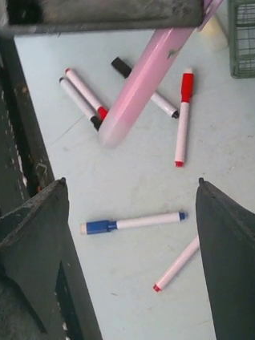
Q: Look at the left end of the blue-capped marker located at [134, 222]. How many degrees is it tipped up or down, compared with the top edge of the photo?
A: 7 degrees down.
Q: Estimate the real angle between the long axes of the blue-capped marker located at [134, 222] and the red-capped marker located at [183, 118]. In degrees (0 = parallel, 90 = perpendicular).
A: 75 degrees.
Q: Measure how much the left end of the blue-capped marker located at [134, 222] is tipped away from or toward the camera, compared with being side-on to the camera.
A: 11 degrees away.
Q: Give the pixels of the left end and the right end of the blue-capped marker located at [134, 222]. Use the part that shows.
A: [80, 229] and [186, 215]
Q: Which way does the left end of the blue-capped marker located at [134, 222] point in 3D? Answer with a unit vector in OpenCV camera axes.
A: x=-0.97, y=0.15, z=0.18
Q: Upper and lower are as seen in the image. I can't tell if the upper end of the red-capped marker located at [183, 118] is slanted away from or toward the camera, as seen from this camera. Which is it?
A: Away.
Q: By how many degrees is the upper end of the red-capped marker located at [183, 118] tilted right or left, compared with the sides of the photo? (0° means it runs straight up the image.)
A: 6 degrees right.
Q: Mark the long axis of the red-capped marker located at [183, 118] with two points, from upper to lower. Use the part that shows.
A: [189, 69] and [178, 167]
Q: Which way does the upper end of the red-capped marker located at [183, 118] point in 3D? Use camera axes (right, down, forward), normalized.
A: x=0.13, y=-0.99, z=0.10
